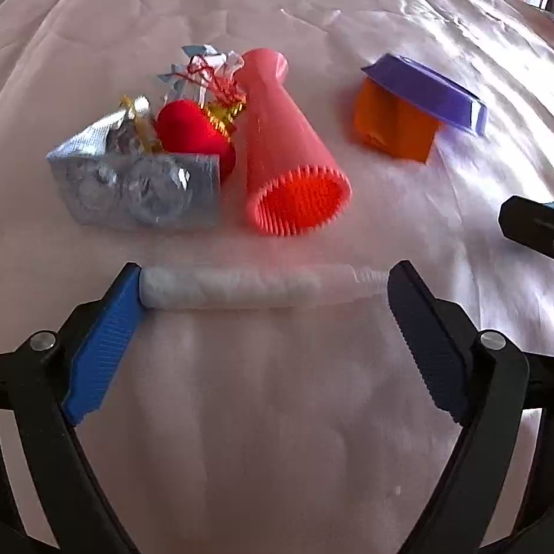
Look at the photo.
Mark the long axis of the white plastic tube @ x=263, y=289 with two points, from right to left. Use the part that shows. x=387, y=281 and x=139, y=288
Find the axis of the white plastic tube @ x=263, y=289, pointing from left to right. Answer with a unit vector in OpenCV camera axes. [0.97, -0.03, 0.23]
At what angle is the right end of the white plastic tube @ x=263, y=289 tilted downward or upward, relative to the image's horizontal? 2° up
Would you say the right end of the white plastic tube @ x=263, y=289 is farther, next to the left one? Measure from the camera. yes
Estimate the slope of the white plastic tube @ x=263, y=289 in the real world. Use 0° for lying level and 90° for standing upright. 5°
